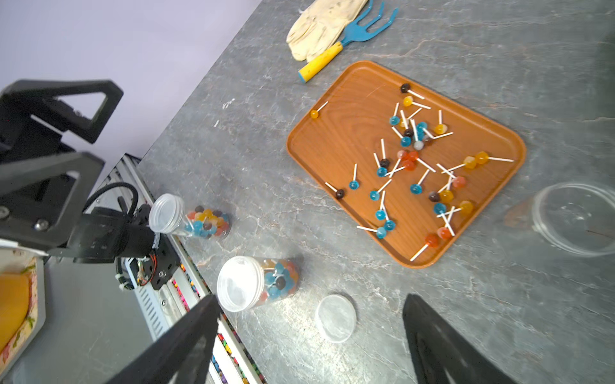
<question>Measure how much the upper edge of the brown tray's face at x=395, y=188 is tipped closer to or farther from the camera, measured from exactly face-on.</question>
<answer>18° farther from the camera</answer>
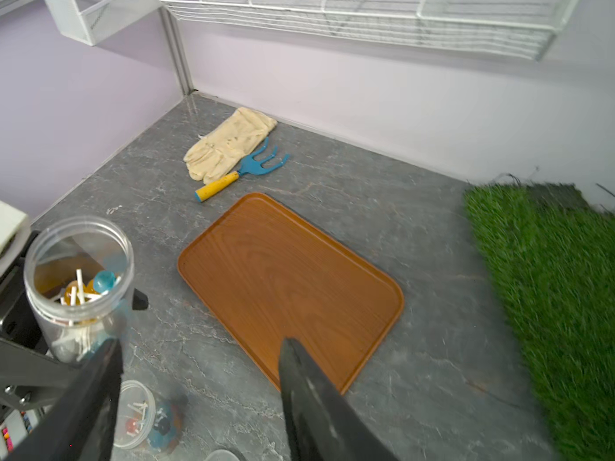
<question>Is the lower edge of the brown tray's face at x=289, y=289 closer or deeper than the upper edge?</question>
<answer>closer</answer>
